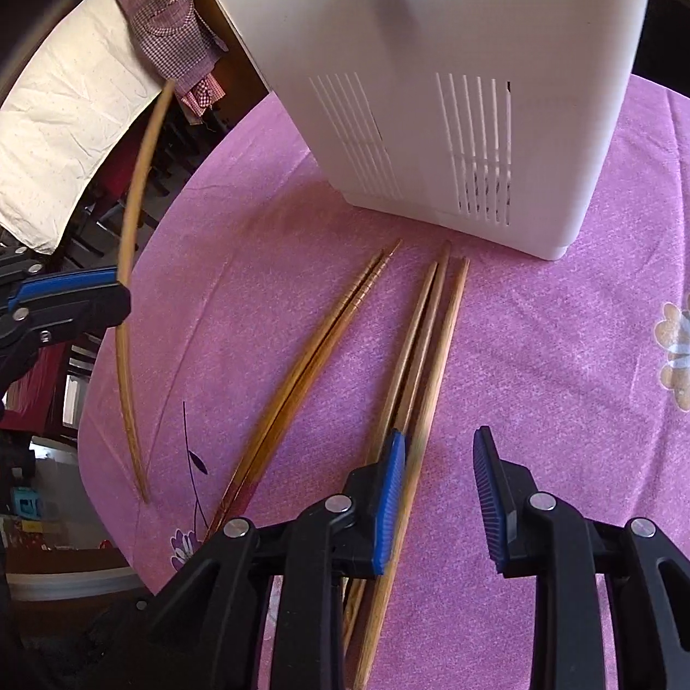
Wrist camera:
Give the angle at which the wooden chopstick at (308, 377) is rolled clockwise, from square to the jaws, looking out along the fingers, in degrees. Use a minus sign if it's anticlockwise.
33
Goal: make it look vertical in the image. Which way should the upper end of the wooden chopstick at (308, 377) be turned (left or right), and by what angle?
Turn it left by 31 degrees.
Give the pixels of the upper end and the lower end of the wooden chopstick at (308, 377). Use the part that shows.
(399, 240) and (232, 521)
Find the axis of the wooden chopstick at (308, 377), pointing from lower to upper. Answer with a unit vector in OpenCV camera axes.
(0.54, -0.84, 0.05)
